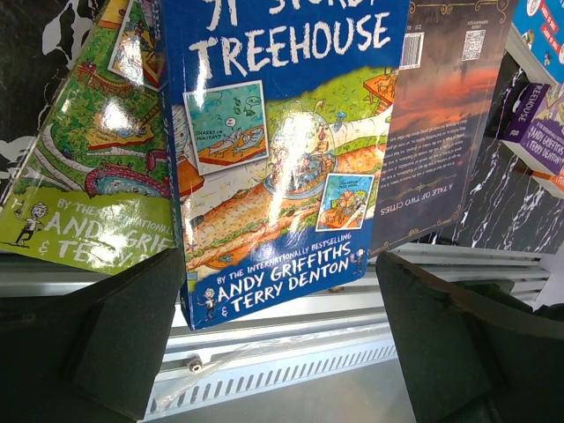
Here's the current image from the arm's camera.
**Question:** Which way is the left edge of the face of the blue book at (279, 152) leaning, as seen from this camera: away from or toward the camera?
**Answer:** toward the camera

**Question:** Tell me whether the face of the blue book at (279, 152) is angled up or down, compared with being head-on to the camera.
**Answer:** down

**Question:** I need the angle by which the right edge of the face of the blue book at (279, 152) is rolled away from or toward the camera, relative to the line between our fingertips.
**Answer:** away from the camera by 30°

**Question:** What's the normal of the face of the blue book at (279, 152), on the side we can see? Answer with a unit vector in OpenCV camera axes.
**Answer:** [0.49, 0.38, -0.78]

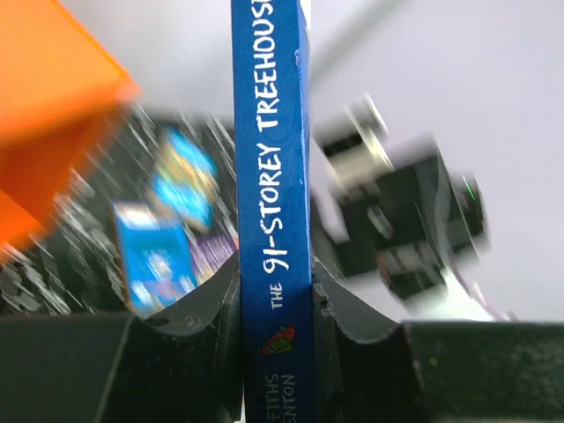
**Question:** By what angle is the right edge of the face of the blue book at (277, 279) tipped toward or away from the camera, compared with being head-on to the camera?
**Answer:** toward the camera by 5°

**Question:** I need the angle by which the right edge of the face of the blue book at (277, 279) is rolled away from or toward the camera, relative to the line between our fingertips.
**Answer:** toward the camera by 4°

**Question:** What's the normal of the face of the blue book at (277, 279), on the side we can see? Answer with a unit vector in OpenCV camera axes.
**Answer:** [-0.07, 0.00, -1.00]

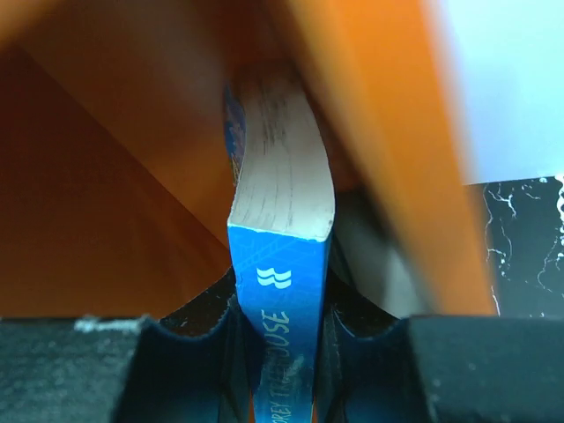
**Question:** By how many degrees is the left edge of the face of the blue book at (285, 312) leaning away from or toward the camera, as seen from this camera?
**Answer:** away from the camera by 5°

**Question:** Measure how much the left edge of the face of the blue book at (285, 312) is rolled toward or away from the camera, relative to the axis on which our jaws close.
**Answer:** away from the camera by 4°

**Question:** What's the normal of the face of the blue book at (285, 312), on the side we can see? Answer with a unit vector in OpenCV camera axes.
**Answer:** [-0.07, 0.53, -0.84]

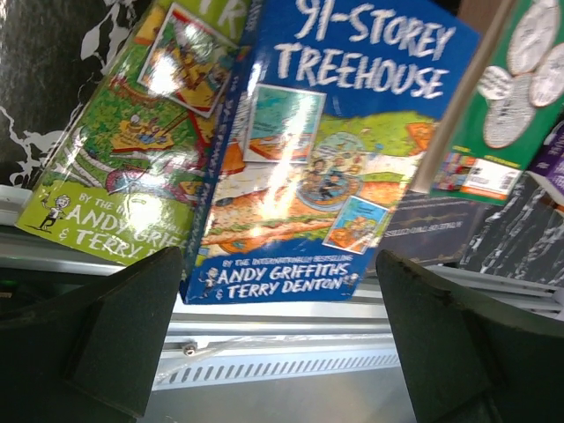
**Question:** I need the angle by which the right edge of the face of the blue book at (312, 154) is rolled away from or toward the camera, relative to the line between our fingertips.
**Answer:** away from the camera by 23°

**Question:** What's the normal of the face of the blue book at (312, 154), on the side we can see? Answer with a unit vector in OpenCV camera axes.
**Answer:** [0.39, 0.47, -0.79]

